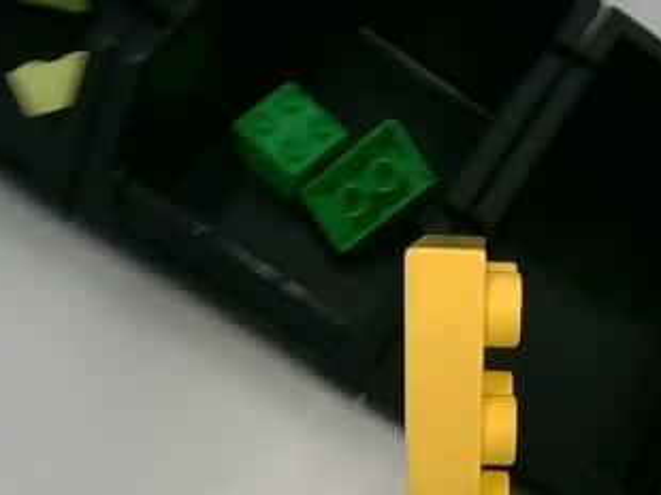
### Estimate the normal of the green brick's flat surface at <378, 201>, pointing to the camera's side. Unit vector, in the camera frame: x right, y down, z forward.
[-0.15, -0.32, -0.93]

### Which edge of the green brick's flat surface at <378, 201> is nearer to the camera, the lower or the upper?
the lower edge

